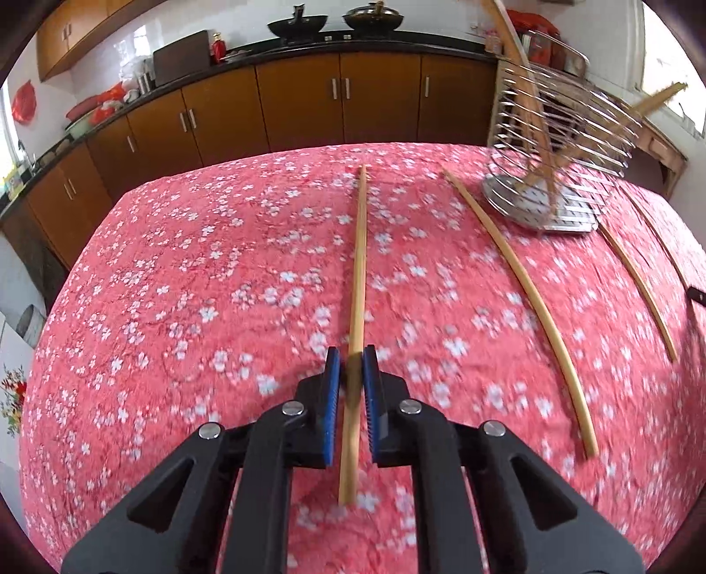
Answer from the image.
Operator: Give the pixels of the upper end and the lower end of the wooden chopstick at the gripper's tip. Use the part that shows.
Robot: (364, 165) and (346, 505)
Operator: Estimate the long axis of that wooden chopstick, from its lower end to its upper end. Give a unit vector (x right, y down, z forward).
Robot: x=0.05, y=-0.77, z=0.63
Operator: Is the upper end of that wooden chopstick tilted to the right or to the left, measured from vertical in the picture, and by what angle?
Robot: right by 3 deg
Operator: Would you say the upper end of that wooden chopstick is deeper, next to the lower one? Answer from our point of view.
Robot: yes
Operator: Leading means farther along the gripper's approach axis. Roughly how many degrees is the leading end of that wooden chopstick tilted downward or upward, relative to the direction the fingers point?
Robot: up by 36 deg
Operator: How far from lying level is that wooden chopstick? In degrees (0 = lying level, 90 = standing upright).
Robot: 1 deg
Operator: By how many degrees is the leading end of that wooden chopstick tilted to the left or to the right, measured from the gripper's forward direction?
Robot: right by 4 deg
